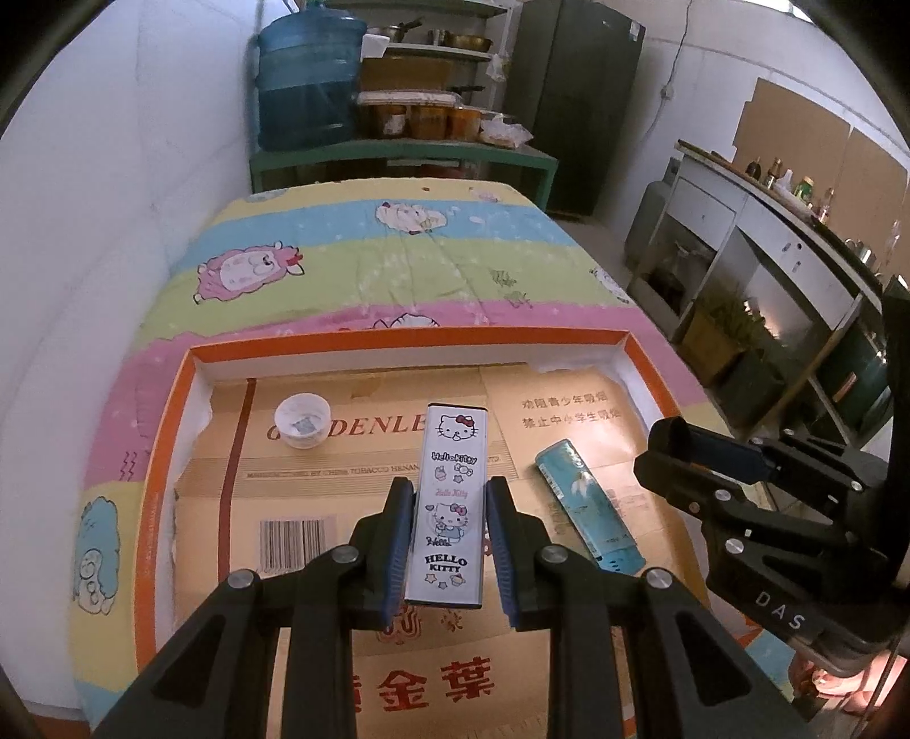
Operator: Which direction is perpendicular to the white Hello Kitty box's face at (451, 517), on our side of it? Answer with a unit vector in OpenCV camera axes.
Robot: (0.12, -0.64, -0.76)
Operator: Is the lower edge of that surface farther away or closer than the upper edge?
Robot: closer
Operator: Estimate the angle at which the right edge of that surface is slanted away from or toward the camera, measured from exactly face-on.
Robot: 7° away
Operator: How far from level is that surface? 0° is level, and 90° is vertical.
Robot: 4°
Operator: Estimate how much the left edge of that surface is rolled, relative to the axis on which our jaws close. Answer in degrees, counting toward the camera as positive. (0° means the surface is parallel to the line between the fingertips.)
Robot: 6
